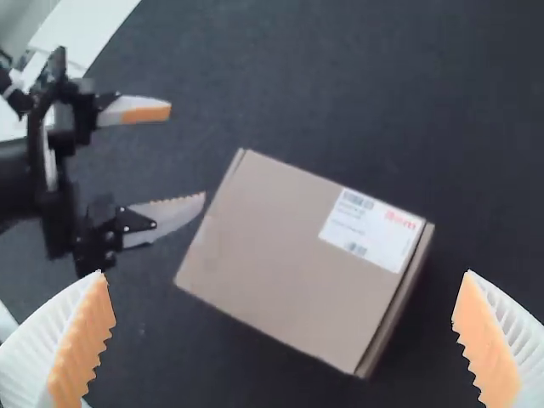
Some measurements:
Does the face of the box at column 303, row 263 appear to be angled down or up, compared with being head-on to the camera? Up.
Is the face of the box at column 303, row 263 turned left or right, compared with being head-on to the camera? Left.
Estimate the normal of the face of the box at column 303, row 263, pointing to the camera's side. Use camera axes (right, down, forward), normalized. x=-0.33, y=-0.30, z=-0.90
